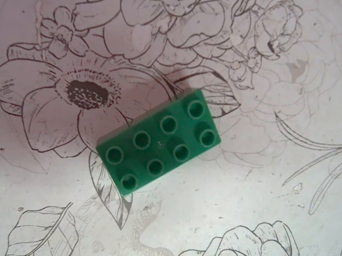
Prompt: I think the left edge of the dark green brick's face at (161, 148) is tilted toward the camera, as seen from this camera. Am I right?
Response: yes

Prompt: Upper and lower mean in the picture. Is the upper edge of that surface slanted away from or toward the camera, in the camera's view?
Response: toward

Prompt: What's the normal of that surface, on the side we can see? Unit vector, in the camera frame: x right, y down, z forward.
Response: (0.22, 0.10, -0.97)

